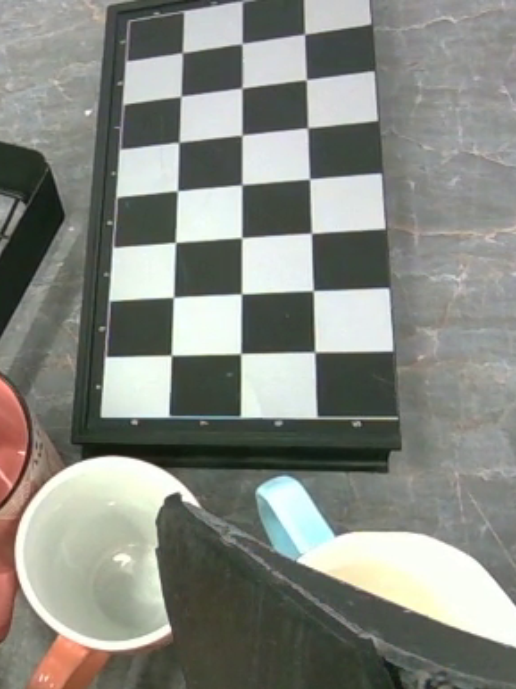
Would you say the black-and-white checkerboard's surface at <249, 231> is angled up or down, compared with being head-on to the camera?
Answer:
up
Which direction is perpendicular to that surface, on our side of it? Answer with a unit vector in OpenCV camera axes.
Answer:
(0.02, -0.45, -0.89)
